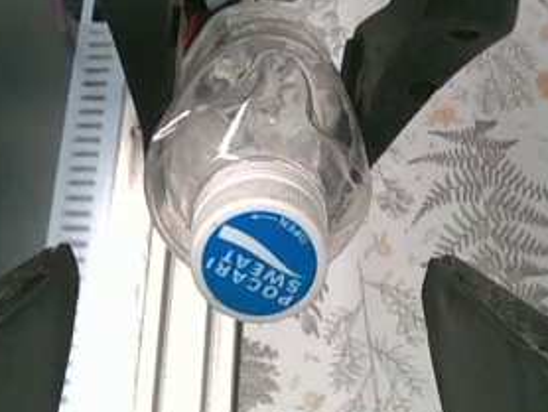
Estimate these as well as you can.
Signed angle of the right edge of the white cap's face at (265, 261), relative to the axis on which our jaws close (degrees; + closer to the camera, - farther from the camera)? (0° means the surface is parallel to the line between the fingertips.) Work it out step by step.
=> Normal (right, down, forward): x=0.05, y=0.35, z=-0.93
Line between the fingertips: x=1.00, y=0.00, z=0.02
Result: -2
